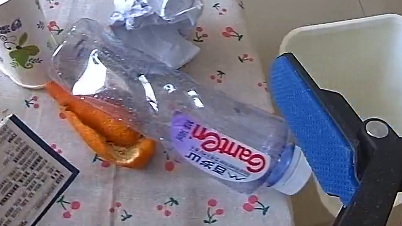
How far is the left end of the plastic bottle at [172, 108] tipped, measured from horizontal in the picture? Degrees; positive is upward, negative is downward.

31

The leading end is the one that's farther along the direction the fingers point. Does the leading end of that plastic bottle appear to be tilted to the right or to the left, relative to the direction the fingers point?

to the left

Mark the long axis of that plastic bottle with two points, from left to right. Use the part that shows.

[61, 37] and [287, 170]

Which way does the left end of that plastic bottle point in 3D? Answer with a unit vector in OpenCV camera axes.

x=-0.86, y=-0.51, z=0.01

